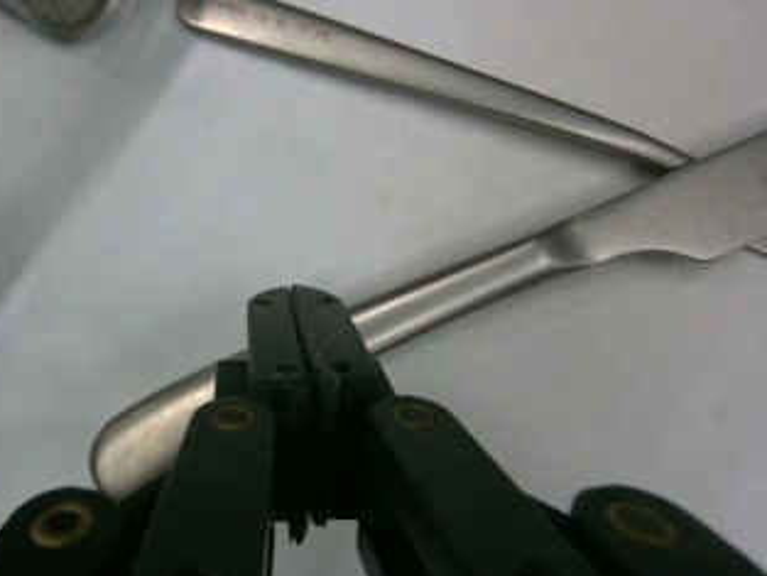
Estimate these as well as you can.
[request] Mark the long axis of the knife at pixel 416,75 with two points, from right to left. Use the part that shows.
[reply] 694,157 and 176,5
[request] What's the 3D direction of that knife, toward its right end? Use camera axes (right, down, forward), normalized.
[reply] [0.94, 0.31, 0.17]
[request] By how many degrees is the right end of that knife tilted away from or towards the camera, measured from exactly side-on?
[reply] 7 degrees away.
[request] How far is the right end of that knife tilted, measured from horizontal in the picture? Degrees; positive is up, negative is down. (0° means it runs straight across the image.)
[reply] -16
